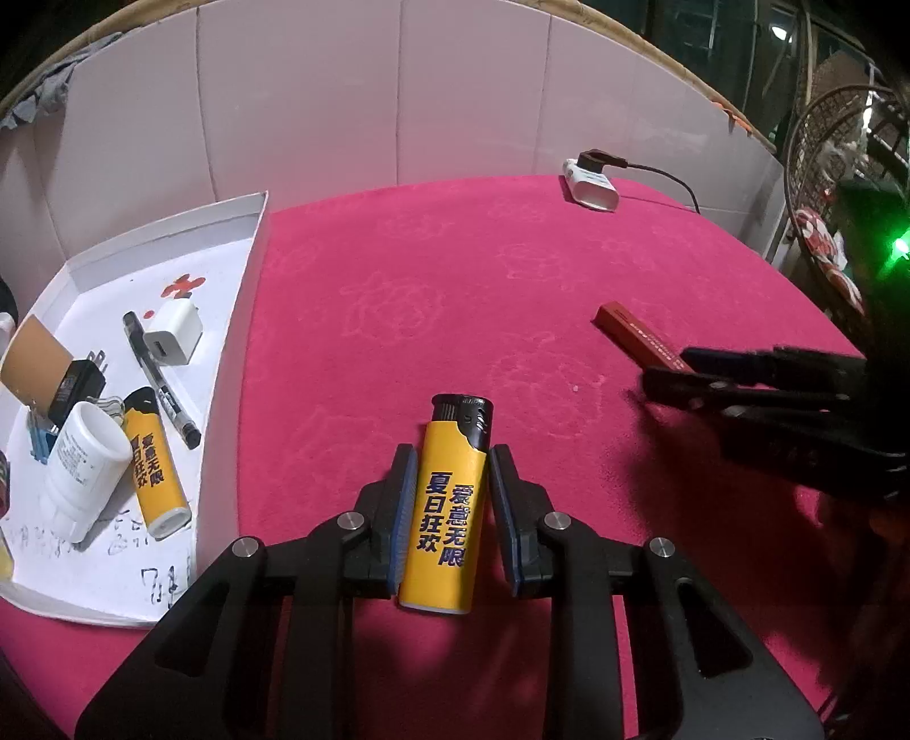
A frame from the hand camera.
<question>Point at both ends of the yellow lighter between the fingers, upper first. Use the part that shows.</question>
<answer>(463,393) and (436,613)</answer>
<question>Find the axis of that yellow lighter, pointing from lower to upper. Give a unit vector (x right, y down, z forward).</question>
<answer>(0.11, -0.81, 0.58)</answer>
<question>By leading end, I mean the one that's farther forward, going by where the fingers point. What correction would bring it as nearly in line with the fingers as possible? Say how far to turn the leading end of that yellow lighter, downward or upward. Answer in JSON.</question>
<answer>{"turn": "down", "degrees": 39}</answer>
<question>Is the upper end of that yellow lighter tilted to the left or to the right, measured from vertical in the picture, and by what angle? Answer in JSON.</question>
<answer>{"direction": "right", "degrees": 7}</answer>
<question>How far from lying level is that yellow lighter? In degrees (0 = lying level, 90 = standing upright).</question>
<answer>6 deg</answer>
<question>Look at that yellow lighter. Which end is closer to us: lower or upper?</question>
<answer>the lower end</answer>
